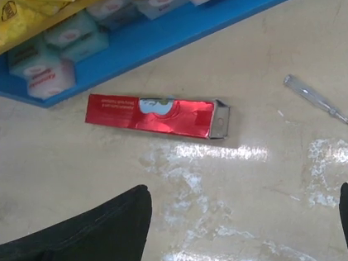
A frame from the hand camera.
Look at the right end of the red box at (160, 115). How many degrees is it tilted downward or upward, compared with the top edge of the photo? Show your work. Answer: Ends: right (228, 121); left (86, 108)
Result: 6 degrees down
